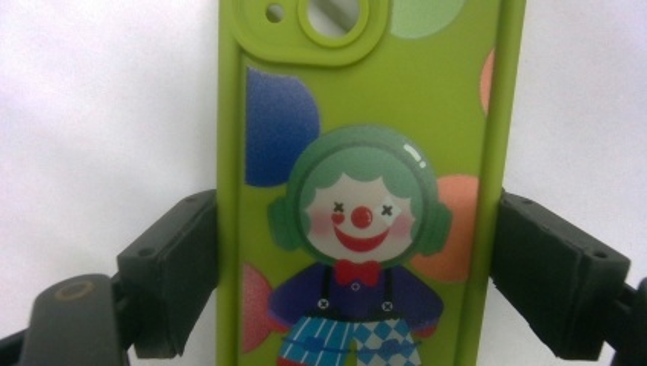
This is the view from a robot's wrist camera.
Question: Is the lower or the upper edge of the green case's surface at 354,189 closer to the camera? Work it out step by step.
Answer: Normal (right, down, forward): x=0.01, y=0.16, z=-0.99
Result: The upper edge.

